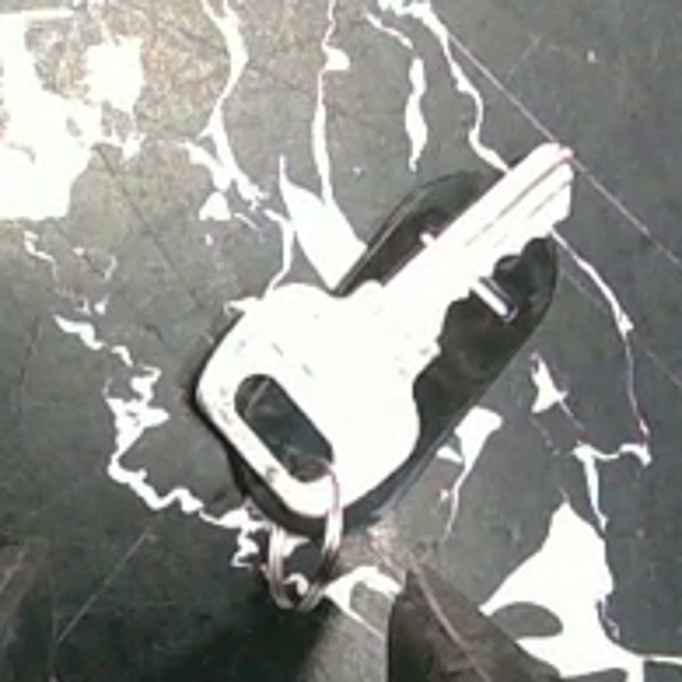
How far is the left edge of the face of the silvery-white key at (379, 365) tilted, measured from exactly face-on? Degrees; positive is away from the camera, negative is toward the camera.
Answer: -18
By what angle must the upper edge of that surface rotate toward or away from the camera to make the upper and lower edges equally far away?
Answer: Turn it 1 deg away from the camera
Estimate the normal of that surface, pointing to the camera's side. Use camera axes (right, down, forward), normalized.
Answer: [0.28, 0.00, -0.96]
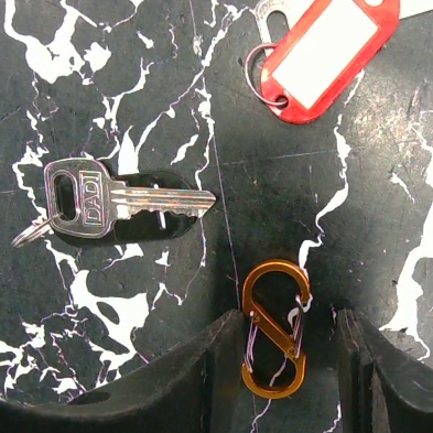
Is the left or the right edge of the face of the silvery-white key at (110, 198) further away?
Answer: The left edge
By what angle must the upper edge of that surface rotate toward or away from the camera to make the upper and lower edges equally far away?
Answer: Turn it 7 deg away from the camera
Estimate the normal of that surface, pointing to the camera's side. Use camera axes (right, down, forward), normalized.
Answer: [-0.20, 0.15, -0.97]
